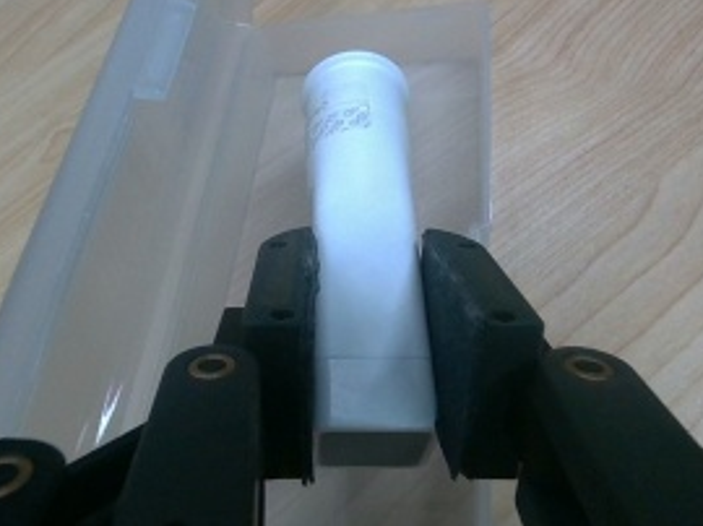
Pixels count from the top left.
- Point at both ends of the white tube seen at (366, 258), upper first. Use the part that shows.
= (351, 51) and (381, 465)
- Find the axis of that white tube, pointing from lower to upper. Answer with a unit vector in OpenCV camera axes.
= x=-0.05, y=-0.87, z=0.48
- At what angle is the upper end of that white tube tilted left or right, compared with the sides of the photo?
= Left by 4°.
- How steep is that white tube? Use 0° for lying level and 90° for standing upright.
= 1°.
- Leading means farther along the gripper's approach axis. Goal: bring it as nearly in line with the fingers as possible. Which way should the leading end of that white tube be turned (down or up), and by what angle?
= Turn it down by 43°.
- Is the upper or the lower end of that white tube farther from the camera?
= The upper end.
